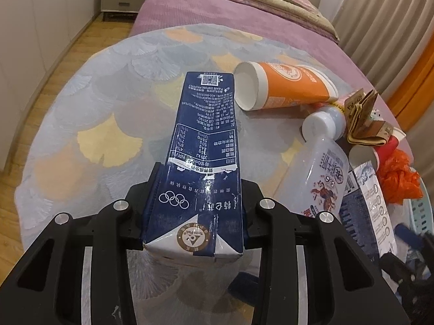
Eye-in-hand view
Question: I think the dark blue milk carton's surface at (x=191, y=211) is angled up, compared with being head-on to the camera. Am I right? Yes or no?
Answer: Yes

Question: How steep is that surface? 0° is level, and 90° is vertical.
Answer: 16 degrees

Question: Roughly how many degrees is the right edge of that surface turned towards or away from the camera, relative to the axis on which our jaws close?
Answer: 0 degrees

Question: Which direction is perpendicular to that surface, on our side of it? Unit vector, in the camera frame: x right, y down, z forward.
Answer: (0.09, -0.56, -0.82)

